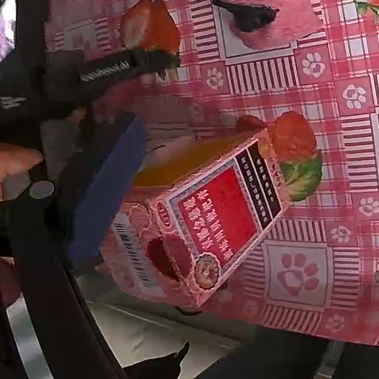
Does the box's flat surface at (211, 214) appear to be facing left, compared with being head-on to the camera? no
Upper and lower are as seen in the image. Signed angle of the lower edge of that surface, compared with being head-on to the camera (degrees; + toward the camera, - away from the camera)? 3
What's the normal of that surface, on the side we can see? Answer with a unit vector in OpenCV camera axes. x=0.73, y=-0.07, z=-0.68
